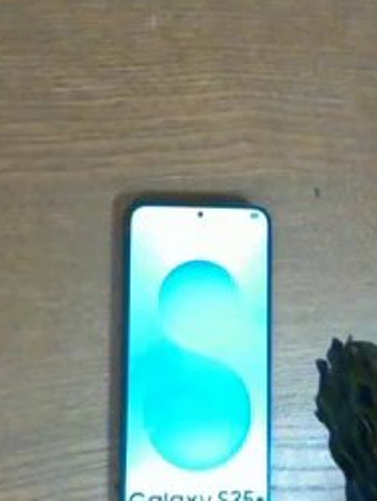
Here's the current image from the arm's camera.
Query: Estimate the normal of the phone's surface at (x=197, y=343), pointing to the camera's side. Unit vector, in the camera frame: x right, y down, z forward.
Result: [0.33, 0.06, -0.94]
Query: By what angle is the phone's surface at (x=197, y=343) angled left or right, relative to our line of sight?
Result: 20° right
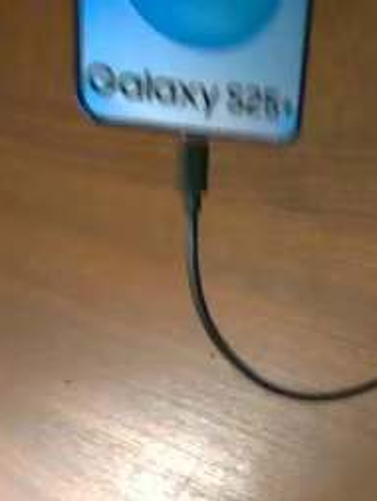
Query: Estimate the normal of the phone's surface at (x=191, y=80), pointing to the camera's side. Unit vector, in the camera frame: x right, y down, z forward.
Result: [0.16, 0.17, -0.97]
